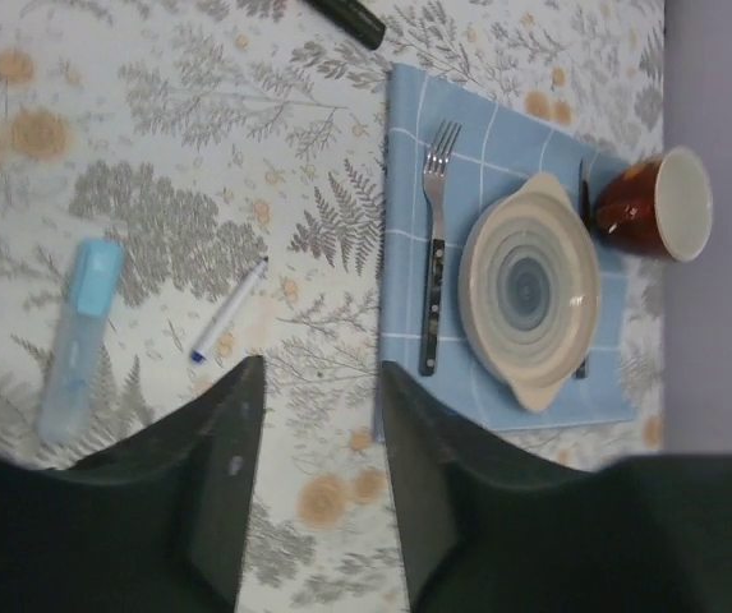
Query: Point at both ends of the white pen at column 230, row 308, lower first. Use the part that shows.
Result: column 192, row 360 and column 267, row 257
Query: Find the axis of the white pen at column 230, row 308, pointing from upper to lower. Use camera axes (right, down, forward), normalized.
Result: (-0.50, 0.80, -0.34)
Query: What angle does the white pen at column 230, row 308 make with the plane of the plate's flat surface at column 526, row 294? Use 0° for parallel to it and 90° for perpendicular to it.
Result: 1 degree
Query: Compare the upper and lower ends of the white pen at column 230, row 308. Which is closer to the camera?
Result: The lower end
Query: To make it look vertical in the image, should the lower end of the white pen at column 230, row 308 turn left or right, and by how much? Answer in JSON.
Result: {"turn": "right", "degrees": 36}
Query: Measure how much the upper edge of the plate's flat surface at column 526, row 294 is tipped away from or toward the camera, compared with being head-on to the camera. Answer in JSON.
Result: {"direction": "away", "degrees": 3}
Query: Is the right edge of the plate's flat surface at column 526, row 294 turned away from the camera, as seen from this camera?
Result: Yes
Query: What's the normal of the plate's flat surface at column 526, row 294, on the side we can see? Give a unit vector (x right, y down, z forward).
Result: (0.56, -0.02, -0.83)
